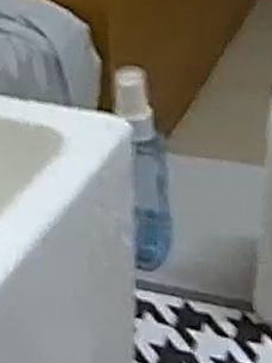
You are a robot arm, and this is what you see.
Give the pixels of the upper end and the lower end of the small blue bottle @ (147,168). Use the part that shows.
(132,66) and (160,269)

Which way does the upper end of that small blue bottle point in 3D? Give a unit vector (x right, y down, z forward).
(-0.13, -0.85, -0.51)

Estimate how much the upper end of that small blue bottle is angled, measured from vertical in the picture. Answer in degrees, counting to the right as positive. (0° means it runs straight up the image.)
-8

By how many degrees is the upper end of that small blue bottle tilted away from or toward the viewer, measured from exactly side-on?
30 deg toward the viewer

